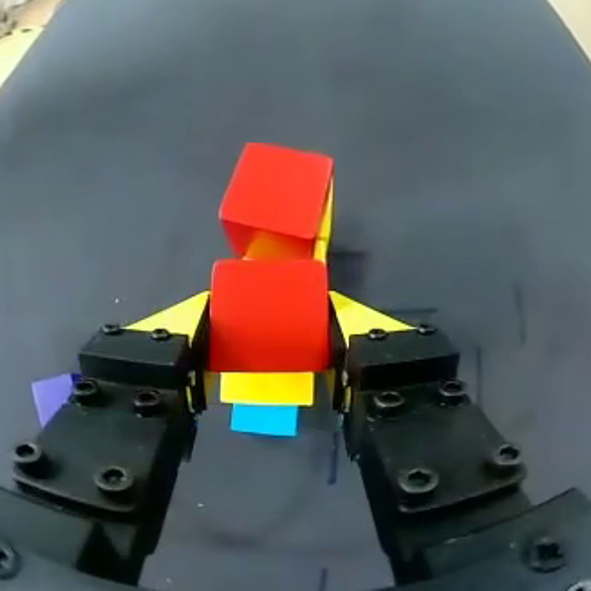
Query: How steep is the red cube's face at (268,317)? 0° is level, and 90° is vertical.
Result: 9°
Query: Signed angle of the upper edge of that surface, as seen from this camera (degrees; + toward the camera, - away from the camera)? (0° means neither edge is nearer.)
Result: -5
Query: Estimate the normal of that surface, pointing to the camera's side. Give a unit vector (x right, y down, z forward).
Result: [0.04, -0.14, -0.99]
